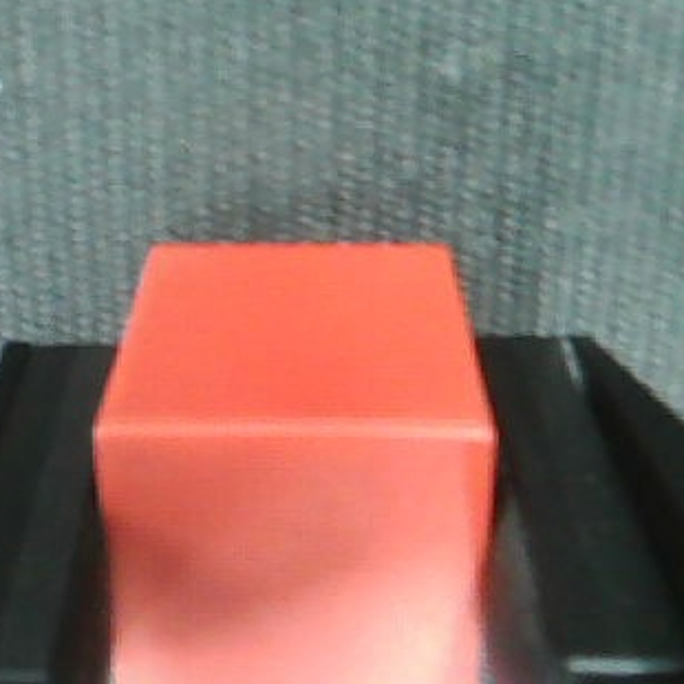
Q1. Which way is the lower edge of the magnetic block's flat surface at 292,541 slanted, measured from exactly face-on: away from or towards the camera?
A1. Away

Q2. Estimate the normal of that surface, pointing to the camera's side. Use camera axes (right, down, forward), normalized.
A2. x=0.02, y=0.52, z=-0.86

